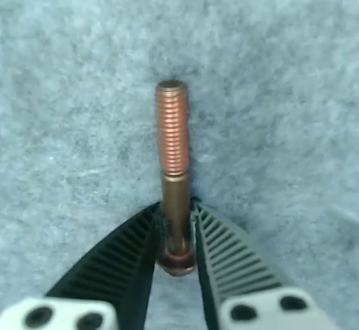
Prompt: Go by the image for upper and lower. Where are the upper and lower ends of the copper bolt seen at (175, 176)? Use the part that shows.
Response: (171, 80) and (179, 275)

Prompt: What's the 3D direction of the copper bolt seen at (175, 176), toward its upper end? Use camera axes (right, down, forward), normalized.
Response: (-0.03, -0.84, -0.54)

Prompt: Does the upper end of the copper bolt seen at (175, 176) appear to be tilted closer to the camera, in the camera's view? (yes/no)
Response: Yes.

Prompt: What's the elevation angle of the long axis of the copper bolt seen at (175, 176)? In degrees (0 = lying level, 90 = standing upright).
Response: 2 degrees.

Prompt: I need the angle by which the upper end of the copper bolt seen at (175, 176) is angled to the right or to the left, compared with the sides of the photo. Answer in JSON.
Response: {"direction": "left", "degrees": 3}

